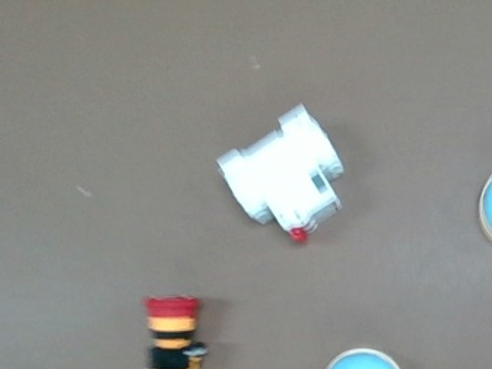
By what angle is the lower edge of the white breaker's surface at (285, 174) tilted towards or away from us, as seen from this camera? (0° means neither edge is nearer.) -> 14 deg towards us
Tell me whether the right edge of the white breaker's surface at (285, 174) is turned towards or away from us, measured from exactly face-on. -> Towards us
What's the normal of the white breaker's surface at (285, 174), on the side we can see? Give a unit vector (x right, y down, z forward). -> [-0.28, -0.21, -0.94]
